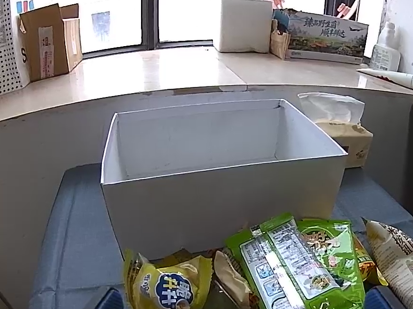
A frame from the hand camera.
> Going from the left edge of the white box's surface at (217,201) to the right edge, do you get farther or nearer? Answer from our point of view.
farther
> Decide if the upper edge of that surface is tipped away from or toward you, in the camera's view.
toward
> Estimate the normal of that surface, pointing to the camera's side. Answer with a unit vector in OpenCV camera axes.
[0.20, 0.47, -0.86]
